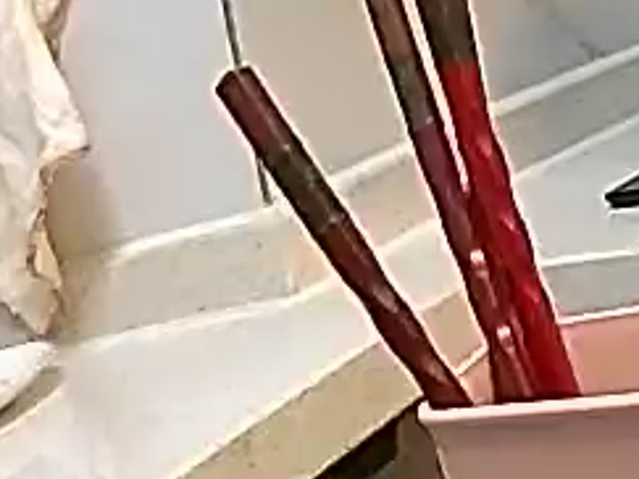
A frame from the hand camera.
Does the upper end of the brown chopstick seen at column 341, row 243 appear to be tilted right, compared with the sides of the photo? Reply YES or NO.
NO
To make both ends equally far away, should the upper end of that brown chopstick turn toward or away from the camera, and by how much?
Turn it 2° away from the camera
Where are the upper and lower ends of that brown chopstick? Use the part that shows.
column 228, row 71 and column 459, row 415
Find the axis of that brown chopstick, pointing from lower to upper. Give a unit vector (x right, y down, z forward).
x=-0.58, y=-0.82, z=-0.02
